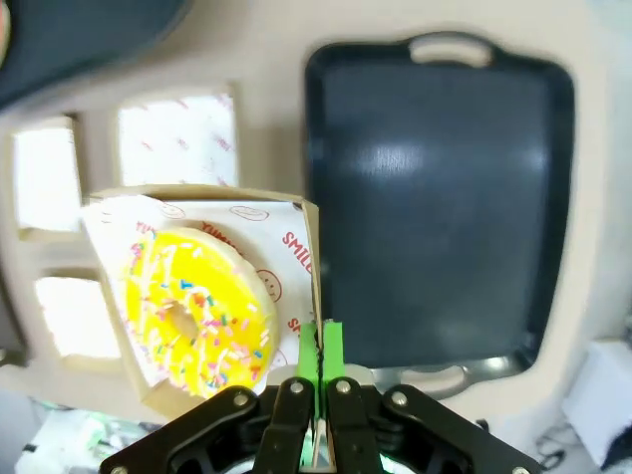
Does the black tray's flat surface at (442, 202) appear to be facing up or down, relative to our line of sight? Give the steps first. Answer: Normal (right, down, forward): (-0.02, 0.31, -0.95)
Result: down
